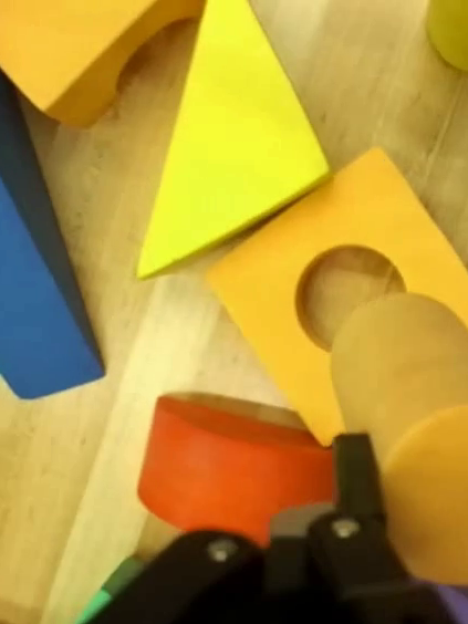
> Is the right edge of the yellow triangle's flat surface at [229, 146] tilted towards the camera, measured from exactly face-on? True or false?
true
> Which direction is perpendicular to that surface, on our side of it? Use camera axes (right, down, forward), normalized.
(-0.21, 0.04, -0.98)
